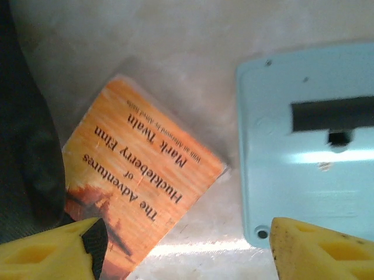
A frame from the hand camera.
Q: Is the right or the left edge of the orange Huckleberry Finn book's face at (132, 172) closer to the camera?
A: The right edge.
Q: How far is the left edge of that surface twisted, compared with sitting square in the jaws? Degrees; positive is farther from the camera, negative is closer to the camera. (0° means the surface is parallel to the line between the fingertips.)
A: 7
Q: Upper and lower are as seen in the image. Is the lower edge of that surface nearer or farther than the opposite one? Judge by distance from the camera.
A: Farther.
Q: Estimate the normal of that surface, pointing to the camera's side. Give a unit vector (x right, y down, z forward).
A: (-0.13, 0.17, -0.98)
